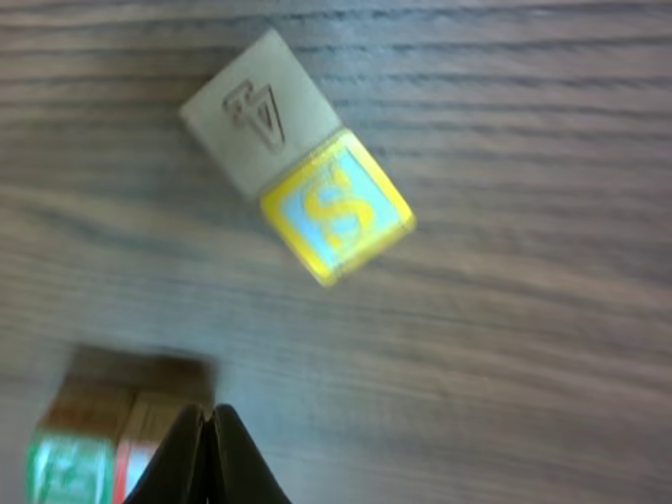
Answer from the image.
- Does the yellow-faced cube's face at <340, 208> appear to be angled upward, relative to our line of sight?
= No.
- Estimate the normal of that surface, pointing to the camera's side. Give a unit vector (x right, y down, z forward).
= [0.16, 0.28, -0.95]
